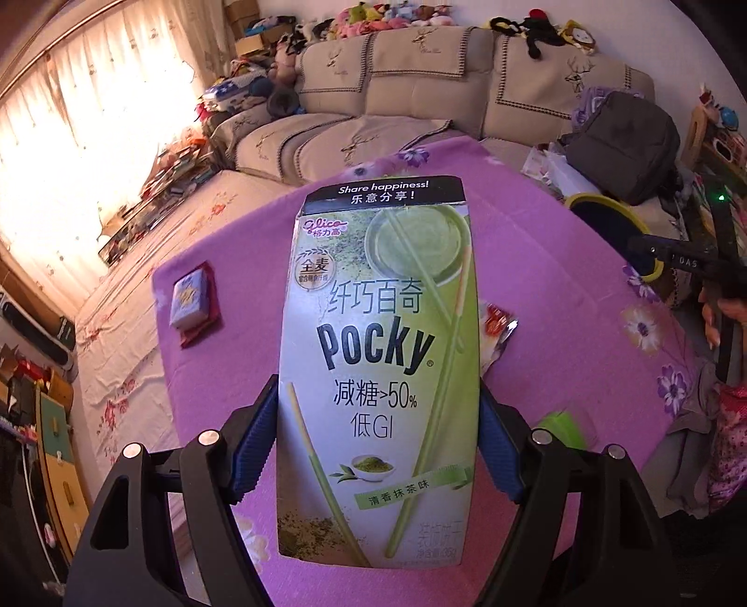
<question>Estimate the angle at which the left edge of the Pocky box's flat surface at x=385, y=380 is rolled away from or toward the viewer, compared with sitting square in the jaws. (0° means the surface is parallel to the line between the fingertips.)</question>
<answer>9° away</answer>
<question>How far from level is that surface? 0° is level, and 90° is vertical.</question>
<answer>15°</answer>
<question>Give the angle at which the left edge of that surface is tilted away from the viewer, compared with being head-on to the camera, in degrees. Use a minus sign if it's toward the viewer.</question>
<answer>5</answer>
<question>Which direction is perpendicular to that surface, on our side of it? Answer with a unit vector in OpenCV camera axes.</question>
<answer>(-0.13, -0.35, -0.93)</answer>
